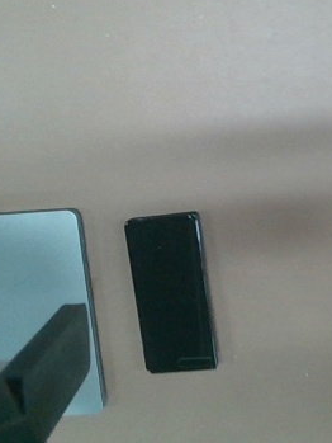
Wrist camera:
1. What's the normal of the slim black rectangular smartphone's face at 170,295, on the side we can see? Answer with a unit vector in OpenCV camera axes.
[-0.25, 0.26, -0.93]
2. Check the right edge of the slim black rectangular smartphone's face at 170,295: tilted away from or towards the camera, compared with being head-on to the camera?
Towards
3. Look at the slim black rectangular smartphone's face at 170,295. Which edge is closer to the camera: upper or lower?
The upper edge
